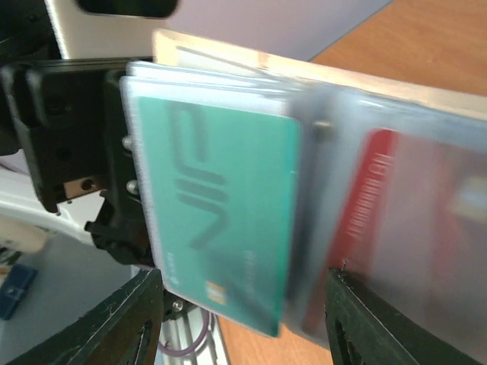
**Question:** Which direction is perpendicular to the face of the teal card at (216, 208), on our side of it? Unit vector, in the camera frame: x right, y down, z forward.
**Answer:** x=-0.48, y=0.40, z=-0.78

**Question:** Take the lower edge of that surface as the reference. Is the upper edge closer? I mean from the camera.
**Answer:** yep

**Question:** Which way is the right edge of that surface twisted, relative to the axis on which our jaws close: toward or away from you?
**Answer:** toward

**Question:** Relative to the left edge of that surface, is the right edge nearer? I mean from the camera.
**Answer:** yep

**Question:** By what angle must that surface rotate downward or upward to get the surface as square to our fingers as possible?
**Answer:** turn it 1° up

